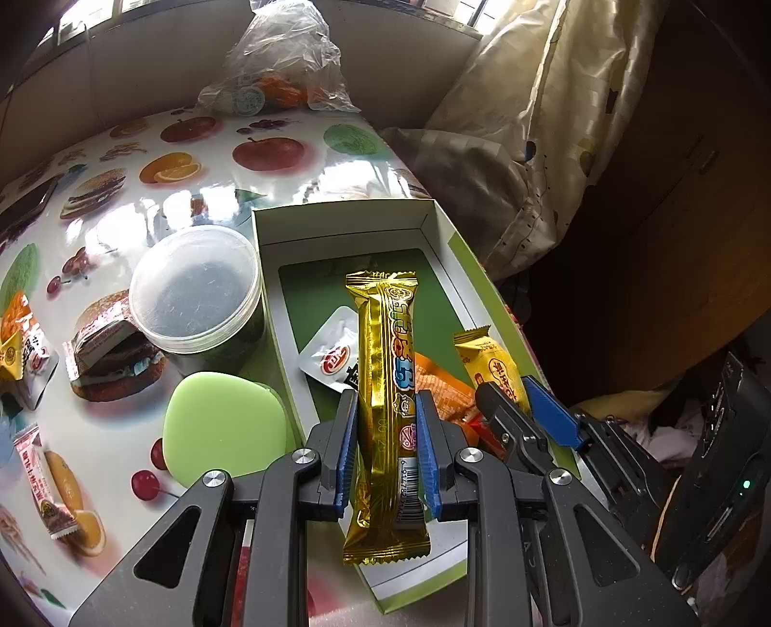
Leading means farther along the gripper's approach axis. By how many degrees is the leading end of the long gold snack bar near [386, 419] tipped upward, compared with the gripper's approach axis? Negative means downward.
52

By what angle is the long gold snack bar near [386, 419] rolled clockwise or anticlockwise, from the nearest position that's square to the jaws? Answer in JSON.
{"direction": "clockwise", "degrees": 1}

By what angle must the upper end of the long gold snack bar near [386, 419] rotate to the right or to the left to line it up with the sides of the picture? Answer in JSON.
{"turn": "left", "degrees": 1}

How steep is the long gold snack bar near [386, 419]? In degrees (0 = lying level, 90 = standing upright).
7 deg

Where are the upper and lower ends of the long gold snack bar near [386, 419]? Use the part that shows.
[387, 271] and [384, 563]

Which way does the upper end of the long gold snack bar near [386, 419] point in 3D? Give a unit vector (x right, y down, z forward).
x=0.01, y=-0.91, z=0.42

